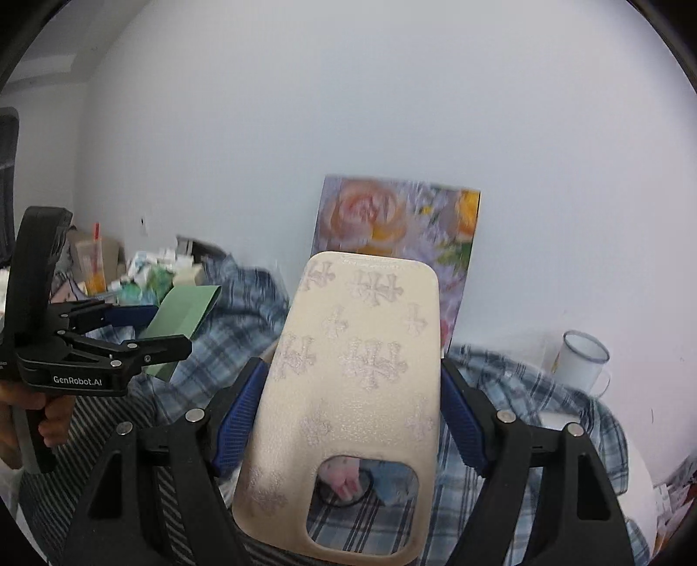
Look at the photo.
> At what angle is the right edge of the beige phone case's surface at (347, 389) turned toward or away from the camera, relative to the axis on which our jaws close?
Toward by 1 deg.
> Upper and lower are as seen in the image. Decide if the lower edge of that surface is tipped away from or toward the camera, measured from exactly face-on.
Toward.
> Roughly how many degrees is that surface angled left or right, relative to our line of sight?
Left by 1 deg.
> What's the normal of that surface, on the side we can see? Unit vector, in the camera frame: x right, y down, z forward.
(-0.01, -0.63, -0.77)
